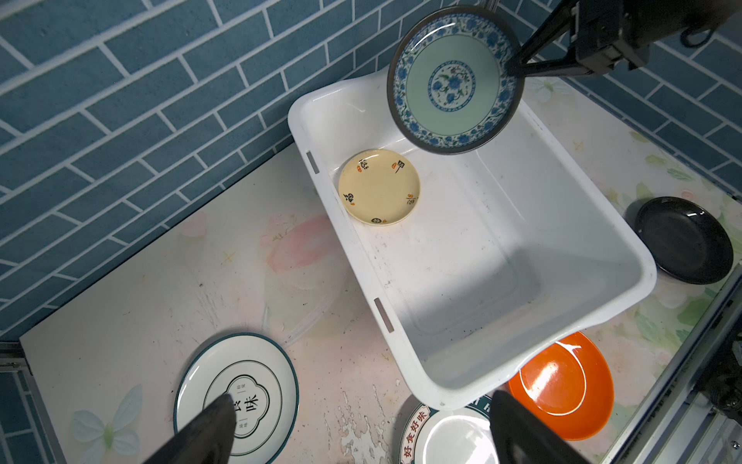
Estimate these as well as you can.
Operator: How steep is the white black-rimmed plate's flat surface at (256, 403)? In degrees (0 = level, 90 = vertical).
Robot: 1°
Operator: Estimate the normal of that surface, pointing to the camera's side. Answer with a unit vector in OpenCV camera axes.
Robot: x=0.01, y=-0.38, z=-0.92
